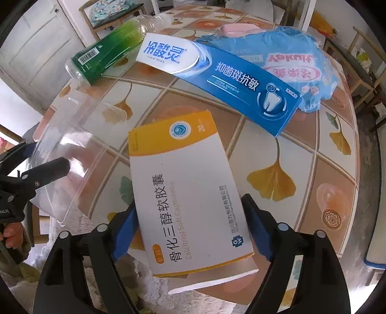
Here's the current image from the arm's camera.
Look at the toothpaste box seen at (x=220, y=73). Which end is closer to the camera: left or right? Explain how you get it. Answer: Ends: right (x=290, y=118); left (x=141, y=45)
Axis, left to right (right, down, forward): x=0.75, y=0.61, z=-0.27
Result: the right end
